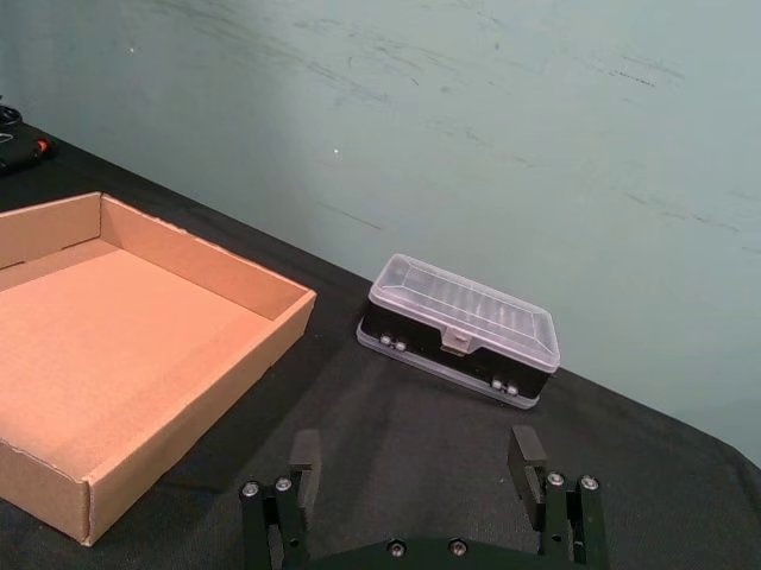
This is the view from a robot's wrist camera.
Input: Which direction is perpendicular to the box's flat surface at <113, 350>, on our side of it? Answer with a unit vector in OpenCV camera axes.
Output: [0.31, -0.84, -0.44]
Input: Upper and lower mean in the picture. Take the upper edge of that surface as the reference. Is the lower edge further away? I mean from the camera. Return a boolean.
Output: false
